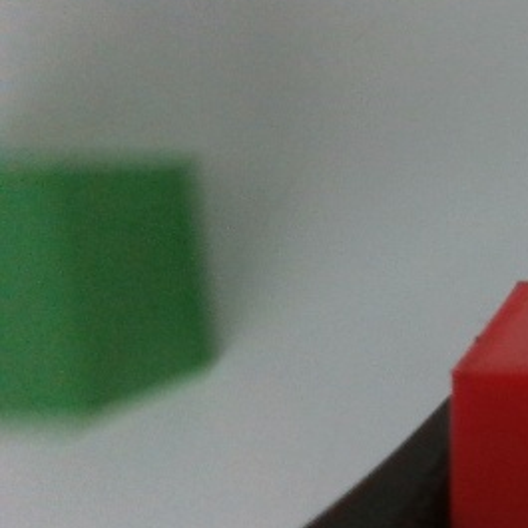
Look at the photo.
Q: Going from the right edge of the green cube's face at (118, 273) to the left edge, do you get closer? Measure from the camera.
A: yes
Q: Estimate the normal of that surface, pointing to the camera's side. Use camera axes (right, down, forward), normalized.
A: (0.91, -0.06, -0.42)
